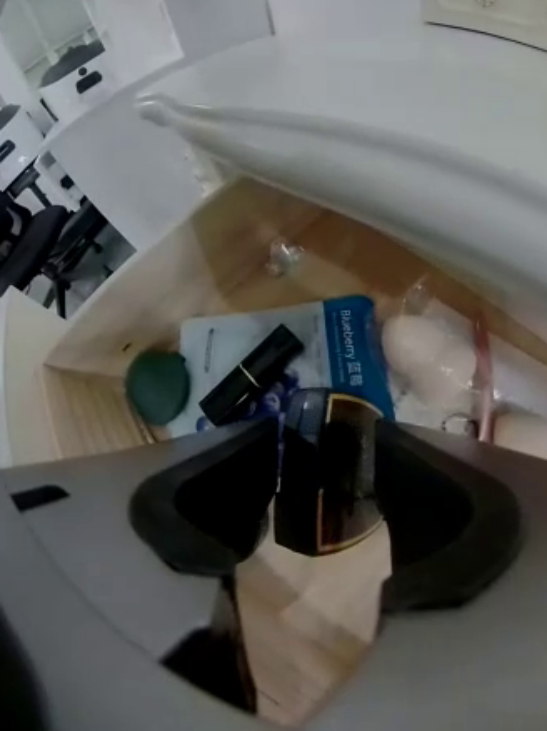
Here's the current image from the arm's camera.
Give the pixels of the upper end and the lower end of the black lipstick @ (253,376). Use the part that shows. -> (294,334) and (209,420)
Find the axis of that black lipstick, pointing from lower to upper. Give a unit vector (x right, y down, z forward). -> x=0.70, y=-0.72, z=-0.02
